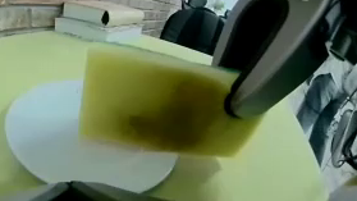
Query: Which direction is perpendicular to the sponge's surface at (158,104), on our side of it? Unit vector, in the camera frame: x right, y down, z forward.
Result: (0.27, 0.50, -0.82)
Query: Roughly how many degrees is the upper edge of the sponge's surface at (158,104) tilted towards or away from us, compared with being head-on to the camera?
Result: 32° towards us.
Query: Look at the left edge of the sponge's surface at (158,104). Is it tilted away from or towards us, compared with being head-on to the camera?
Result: Towards us.
